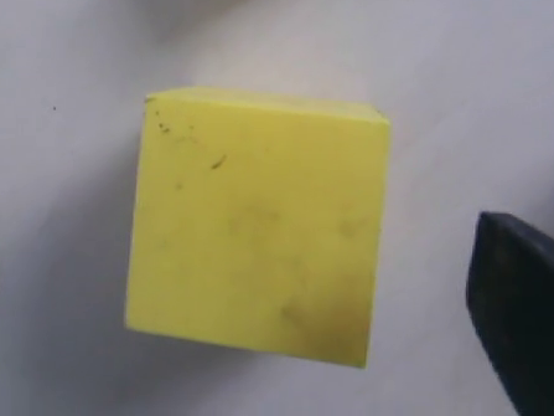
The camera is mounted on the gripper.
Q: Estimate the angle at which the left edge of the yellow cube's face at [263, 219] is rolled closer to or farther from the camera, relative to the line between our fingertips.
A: Farther by 7°
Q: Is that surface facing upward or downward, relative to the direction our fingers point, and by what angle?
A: Up by 15°
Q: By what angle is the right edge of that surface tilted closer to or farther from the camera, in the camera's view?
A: Closer by 4°
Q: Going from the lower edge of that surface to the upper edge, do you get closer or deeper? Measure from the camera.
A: Closer
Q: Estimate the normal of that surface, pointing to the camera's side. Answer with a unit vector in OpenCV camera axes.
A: x=-0.05, y=0.28, z=-0.96
